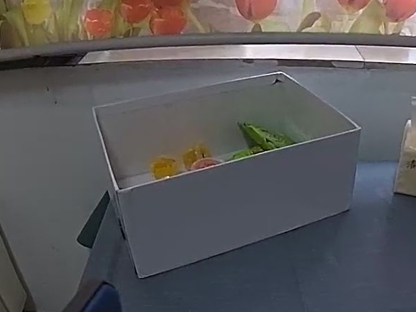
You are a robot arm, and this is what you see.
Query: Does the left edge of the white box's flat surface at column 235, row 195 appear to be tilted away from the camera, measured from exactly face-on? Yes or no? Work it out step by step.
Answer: Normal (right, down, forward): (0.35, 0.47, -0.81)
Result: No
